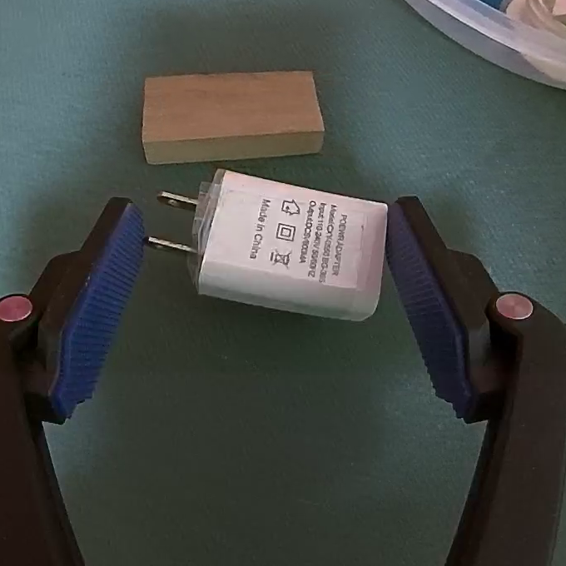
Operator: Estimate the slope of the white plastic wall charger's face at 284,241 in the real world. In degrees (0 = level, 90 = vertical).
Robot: 8 degrees.
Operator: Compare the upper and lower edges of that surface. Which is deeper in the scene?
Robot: The upper edge.
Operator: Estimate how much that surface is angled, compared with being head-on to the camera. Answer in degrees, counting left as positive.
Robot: -7
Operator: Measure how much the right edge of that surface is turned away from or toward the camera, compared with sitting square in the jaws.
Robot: Away from the camera by 4 degrees.
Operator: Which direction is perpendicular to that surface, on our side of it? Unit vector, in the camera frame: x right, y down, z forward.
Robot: x=0.11, y=-0.21, z=-0.97
